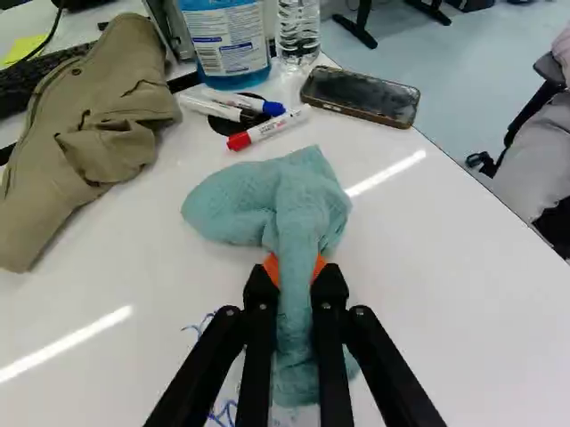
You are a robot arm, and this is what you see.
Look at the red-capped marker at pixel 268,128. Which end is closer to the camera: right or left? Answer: The left end
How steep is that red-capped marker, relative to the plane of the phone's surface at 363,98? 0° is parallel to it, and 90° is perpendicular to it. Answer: 1 deg
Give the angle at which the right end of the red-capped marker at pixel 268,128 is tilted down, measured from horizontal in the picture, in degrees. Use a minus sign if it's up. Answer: -24
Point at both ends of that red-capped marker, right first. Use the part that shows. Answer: 310,109 and 228,147
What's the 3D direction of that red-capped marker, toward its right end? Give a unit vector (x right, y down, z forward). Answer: [0.86, -0.48, 0.18]
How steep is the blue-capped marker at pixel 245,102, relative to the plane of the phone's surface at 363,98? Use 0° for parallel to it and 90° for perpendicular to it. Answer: 0 deg
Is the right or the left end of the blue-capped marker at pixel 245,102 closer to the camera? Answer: The right end
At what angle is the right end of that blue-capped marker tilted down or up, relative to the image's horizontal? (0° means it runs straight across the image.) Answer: 12 deg down
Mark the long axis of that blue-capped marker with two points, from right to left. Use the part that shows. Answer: 285,111 and 200,92
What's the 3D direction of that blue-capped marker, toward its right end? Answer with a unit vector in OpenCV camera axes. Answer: [0.95, 0.27, -0.17]
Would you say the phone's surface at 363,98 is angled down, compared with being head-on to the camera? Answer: No
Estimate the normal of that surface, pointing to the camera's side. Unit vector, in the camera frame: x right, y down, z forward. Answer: [-0.04, -0.44, -0.90]
